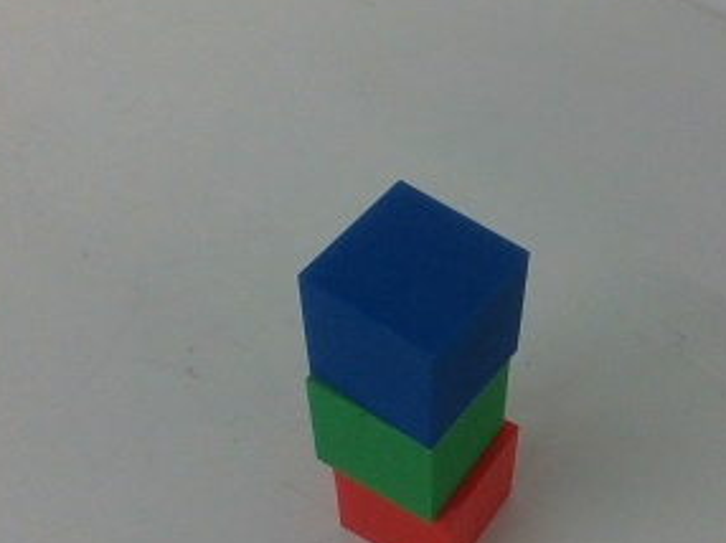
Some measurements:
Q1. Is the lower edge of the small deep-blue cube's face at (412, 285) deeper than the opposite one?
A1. no

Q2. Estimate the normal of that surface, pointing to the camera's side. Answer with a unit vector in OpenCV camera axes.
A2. x=-0.02, y=-0.60, z=-0.80

